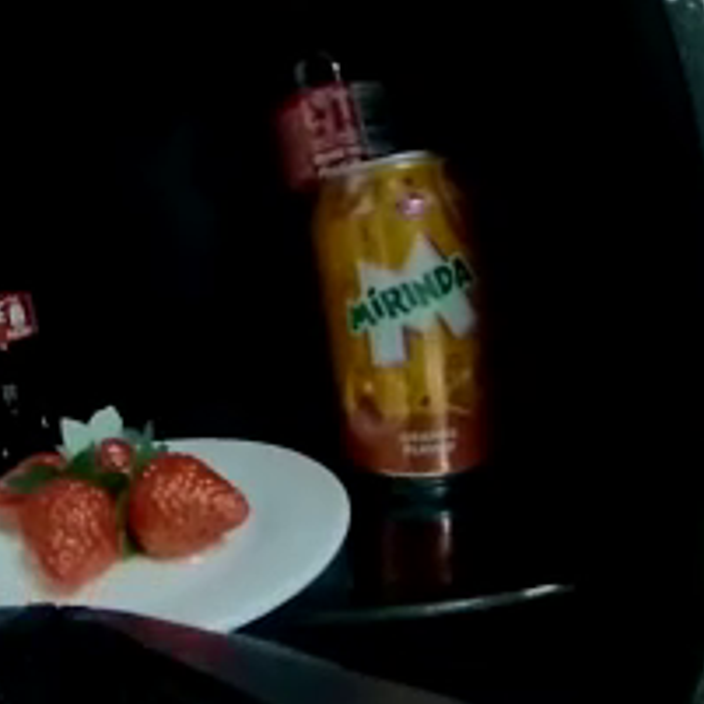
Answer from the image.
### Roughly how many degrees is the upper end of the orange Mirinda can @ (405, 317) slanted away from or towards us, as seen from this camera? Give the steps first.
Ends: upper (378, 158); lower (419, 478)
Axis, lower to upper (right, down, forward): x=-0.12, y=-0.98, z=-0.16
Result: 7° towards

